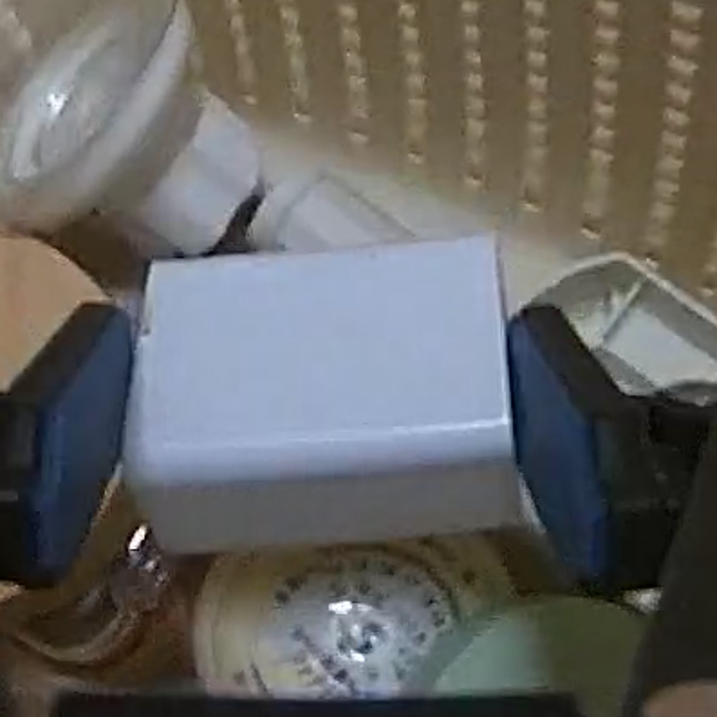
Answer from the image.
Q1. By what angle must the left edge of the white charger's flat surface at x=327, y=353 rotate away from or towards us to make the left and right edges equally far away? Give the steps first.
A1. Normal (right, down, forward): x=-0.03, y=-0.52, z=-0.86
Result: Turn it towards us by 3 degrees.

